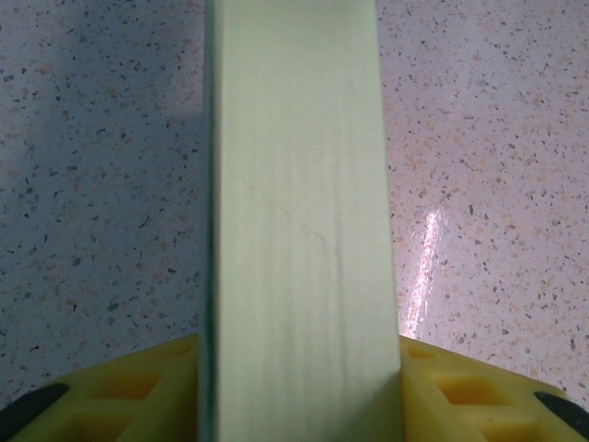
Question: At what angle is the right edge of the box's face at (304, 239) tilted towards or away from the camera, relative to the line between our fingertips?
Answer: 15° away.

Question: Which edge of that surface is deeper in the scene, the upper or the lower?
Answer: Upper.

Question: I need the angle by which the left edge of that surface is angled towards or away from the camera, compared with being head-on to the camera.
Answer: 16° towards.

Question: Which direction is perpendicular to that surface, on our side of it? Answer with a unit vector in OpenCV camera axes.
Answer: [0.24, -0.19, -0.95]

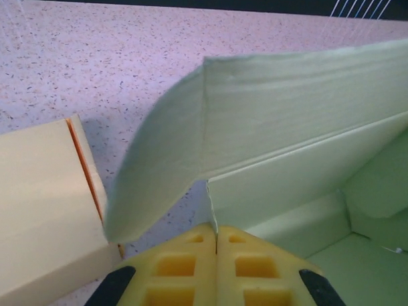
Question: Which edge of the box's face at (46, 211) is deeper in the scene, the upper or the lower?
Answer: Upper.

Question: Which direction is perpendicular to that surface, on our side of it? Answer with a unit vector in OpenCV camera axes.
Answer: [0.14, -0.59, -0.80]

